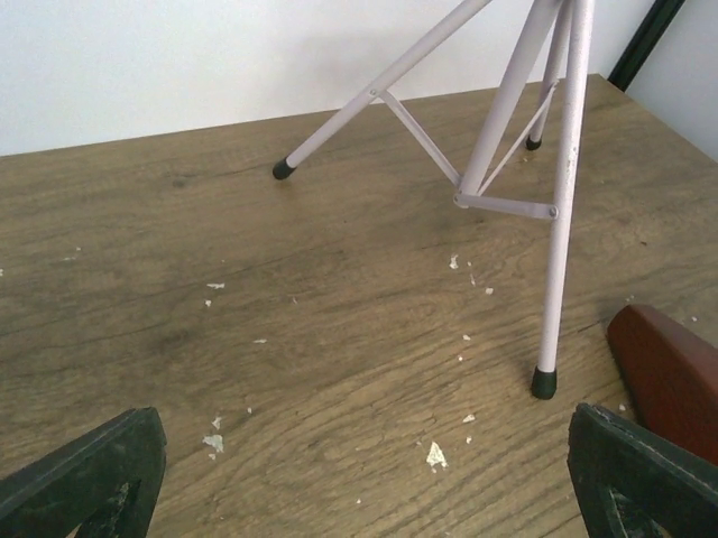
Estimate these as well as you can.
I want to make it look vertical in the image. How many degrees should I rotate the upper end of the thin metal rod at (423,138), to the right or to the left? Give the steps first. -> Ends: upper (384,92); lower (460,182)
Result: Turn it to the right by 40°.
